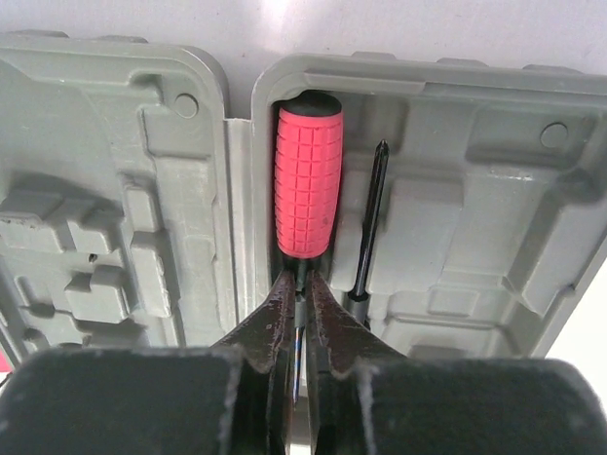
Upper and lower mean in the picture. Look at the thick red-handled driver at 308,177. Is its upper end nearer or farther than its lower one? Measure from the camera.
nearer
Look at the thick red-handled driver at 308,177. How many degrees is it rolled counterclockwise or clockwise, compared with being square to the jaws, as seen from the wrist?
2° CW
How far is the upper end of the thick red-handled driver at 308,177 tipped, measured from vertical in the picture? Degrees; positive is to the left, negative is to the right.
-3
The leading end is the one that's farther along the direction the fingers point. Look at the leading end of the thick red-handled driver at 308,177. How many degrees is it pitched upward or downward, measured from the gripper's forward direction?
70° up
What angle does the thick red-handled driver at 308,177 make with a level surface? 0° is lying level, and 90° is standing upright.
1°
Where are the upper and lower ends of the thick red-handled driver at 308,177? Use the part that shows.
312,91 and 305,259
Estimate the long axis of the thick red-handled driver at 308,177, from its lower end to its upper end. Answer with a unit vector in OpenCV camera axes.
[0.04, -0.86, -0.50]
